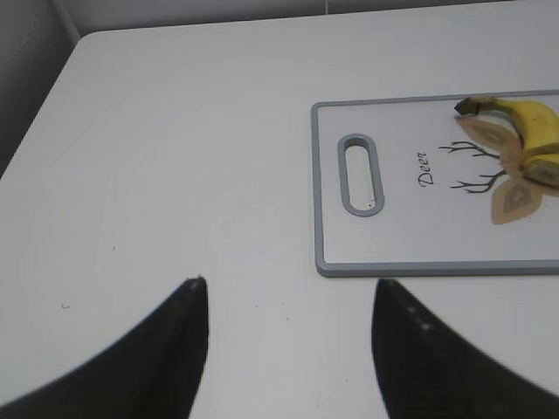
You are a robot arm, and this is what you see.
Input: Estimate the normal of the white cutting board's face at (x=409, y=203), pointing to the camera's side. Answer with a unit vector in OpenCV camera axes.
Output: [-0.09, -0.60, -0.79]
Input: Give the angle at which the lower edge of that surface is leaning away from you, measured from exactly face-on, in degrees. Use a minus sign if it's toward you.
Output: -38
